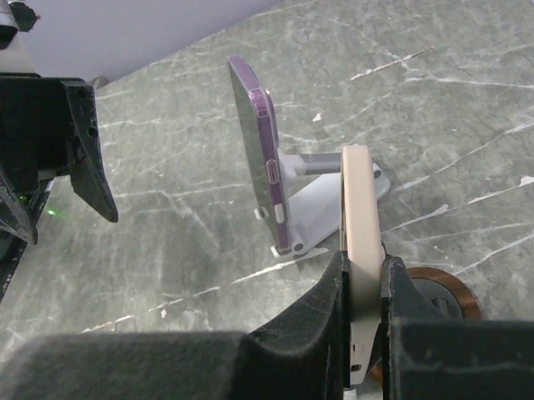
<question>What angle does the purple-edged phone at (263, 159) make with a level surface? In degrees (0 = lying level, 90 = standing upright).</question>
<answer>64 degrees</answer>
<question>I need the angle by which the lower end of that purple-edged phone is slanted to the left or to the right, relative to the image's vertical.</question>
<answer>to the right by 11 degrees</answer>
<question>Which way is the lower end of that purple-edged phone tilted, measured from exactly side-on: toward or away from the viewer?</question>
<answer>away from the viewer</answer>
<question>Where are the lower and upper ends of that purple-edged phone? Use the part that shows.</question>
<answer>(282, 254) and (243, 55)</answer>
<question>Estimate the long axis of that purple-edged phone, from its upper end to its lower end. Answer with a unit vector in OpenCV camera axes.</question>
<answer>x=0.15, y=0.78, z=0.61</answer>
